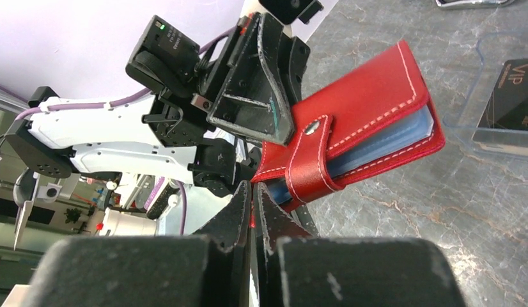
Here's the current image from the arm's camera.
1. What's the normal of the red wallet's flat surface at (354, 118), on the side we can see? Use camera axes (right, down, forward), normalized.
x=-0.72, y=-0.54, z=-0.43
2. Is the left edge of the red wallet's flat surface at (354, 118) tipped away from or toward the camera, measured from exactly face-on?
away
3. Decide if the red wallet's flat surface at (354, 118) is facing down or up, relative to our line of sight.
up
